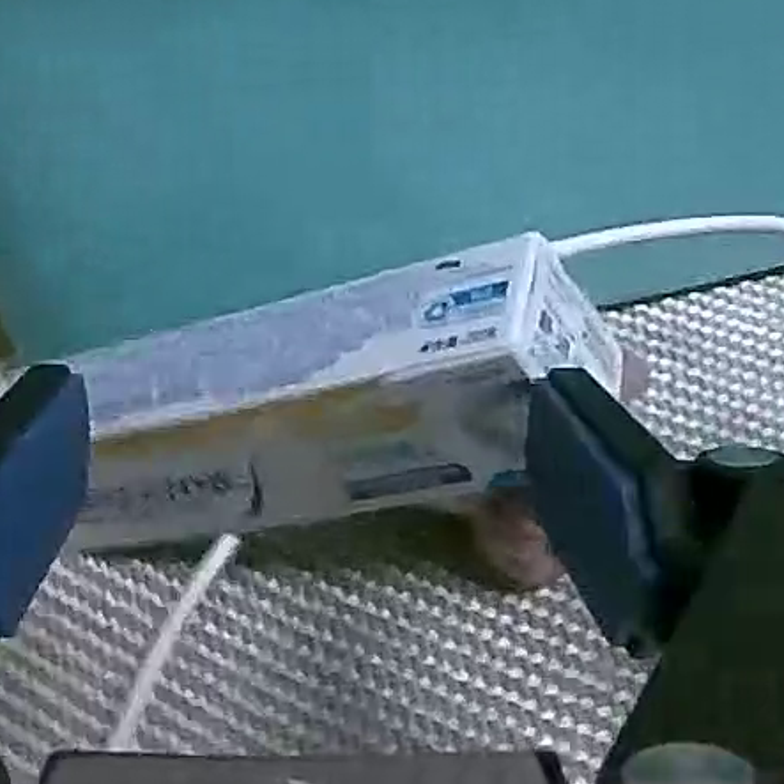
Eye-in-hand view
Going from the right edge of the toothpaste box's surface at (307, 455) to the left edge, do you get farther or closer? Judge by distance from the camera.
farther

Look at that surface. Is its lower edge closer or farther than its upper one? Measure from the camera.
farther

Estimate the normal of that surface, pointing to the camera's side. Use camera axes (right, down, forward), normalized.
[-0.23, 0.73, -0.64]

